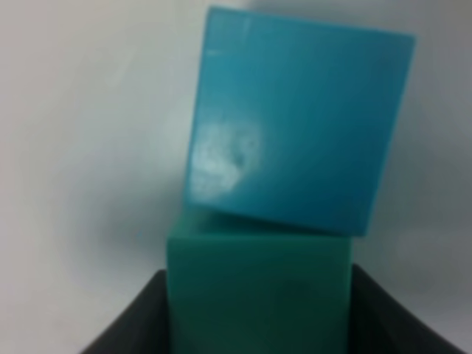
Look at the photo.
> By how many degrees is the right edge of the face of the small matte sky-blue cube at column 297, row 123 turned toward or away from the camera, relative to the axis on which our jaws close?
toward by 8°
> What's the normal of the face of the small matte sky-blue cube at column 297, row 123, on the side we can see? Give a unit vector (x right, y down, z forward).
(-0.12, 0.23, -0.97)
